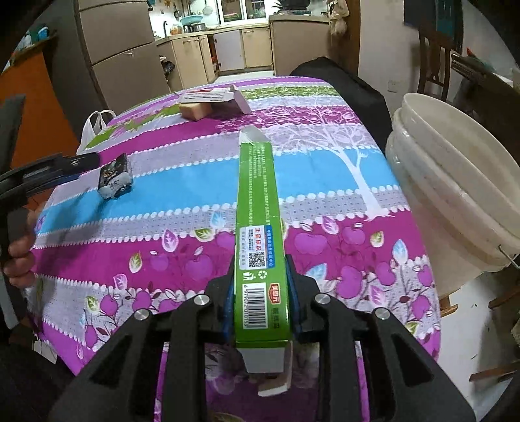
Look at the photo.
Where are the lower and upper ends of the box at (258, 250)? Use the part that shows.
(264, 373) and (254, 126)
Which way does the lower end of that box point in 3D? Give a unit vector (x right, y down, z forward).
(0.04, 0.79, -0.61)
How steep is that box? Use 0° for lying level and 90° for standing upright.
0 degrees.
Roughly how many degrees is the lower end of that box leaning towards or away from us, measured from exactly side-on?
Towards by 41 degrees.
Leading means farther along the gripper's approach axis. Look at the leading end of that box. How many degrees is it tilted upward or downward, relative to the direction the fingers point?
Up by 39 degrees.
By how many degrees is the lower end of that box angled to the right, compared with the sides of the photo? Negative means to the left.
2
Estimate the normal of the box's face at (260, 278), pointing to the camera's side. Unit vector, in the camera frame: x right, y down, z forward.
(-0.05, -0.62, -0.79)
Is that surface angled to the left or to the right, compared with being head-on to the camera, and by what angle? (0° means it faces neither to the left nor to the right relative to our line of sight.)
Left by 3 degrees.
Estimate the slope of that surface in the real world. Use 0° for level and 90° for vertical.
3 degrees.
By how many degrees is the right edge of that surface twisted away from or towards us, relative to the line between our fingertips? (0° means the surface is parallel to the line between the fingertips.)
Towards by 3 degrees.
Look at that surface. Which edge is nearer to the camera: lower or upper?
Lower.
